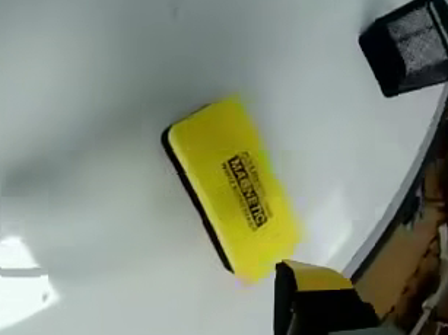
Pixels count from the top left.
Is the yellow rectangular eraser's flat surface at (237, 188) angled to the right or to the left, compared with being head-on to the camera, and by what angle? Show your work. Normal (right, down, forward): (0.44, -0.01, -0.90)
Result: 28 deg to the right
